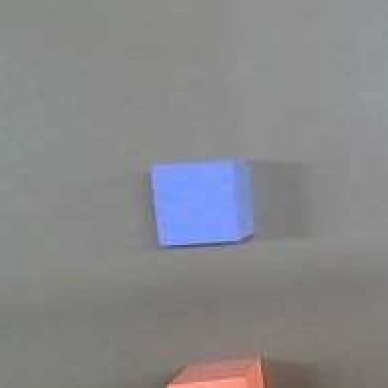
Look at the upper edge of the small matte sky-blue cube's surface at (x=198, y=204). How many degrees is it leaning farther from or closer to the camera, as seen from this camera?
4 degrees closer.
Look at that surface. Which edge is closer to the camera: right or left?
Right.
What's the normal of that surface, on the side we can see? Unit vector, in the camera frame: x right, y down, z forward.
x=-0.28, y=0.06, z=-0.96
